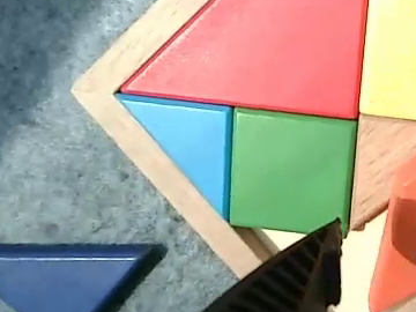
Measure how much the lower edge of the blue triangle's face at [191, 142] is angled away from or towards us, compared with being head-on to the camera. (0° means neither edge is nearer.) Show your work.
Normal (right, down, forward): x=-0.39, y=0.25, z=-0.88
Result: Away from us by 14°
